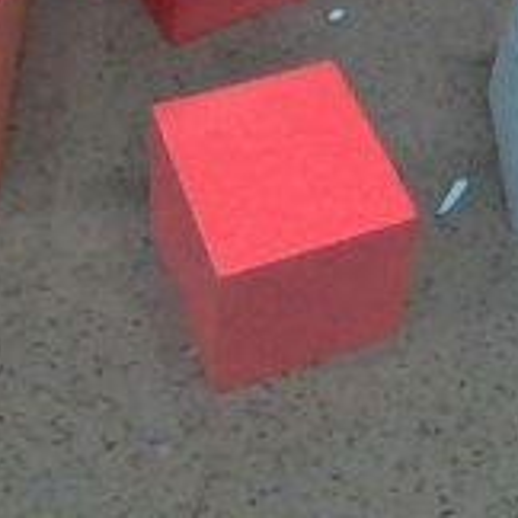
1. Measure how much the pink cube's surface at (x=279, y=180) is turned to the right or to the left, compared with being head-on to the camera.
To the right by 5°.
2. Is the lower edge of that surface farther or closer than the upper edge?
Closer.
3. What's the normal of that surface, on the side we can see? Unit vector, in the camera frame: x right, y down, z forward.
x=0.06, y=-0.54, z=-0.84
